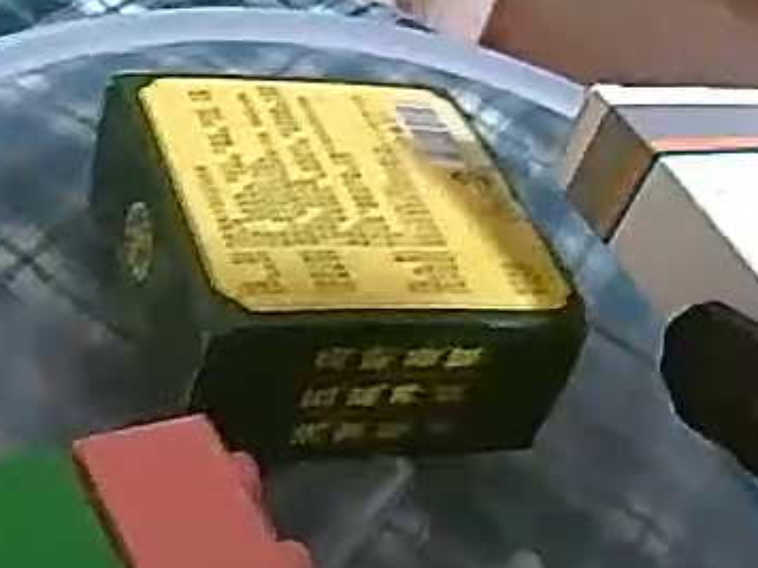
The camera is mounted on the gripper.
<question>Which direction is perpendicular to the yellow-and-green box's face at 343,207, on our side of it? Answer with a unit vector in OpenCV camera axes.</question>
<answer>(0.35, -0.70, -0.62)</answer>
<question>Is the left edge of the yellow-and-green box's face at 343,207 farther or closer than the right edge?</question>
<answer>Closer.</answer>
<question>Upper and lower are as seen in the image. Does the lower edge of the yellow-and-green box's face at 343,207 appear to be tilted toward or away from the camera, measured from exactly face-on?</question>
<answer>Toward.</answer>
